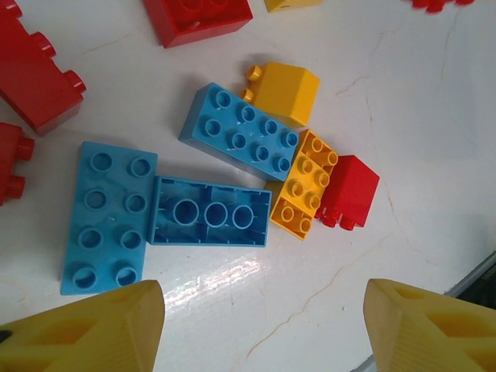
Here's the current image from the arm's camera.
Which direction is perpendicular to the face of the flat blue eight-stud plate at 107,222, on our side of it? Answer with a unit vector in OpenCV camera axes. [0.49, 0.01, -0.87]
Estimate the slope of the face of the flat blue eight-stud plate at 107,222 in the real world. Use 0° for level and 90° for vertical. 3°.
